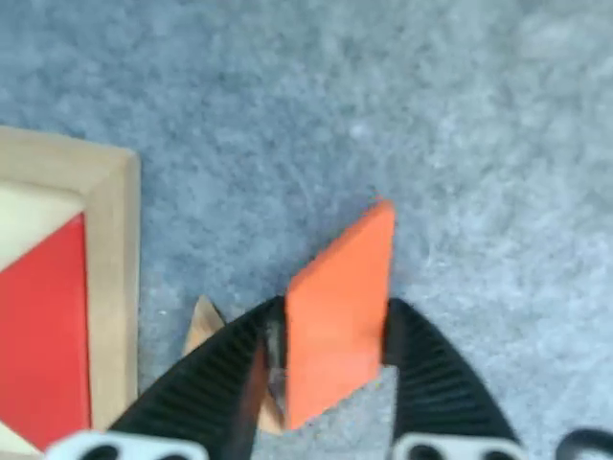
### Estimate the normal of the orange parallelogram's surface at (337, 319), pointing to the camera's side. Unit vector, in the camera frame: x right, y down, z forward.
(0.06, 0.47, -0.88)

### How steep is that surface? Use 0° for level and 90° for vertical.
9 degrees

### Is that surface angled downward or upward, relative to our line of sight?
Down

